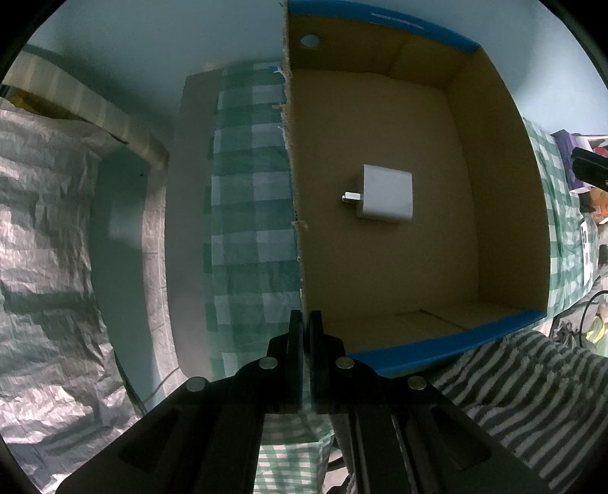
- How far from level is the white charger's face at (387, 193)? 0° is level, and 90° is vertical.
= 2 degrees
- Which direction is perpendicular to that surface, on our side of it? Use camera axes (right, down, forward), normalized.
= (0.01, -0.05, -1.00)
